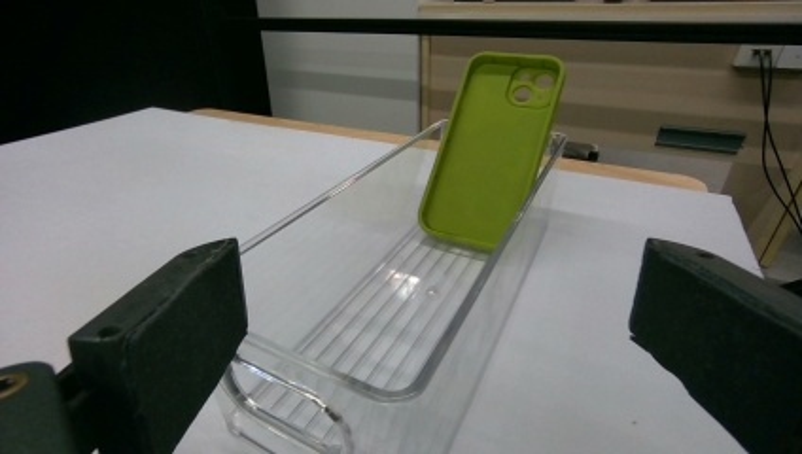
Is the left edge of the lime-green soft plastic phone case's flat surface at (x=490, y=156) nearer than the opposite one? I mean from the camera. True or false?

false

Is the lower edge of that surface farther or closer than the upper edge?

closer

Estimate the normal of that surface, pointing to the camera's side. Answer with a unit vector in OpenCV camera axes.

x=-0.33, y=-0.26, z=-0.91

